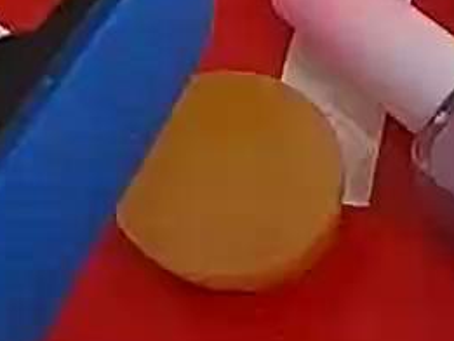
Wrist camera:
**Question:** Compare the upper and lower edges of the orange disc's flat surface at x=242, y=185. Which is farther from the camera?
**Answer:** upper

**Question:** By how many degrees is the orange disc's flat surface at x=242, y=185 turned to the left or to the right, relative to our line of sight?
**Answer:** left by 14 deg

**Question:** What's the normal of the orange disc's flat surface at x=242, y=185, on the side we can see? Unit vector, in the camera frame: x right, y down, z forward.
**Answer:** x=-0.23, y=-0.43, z=-0.87

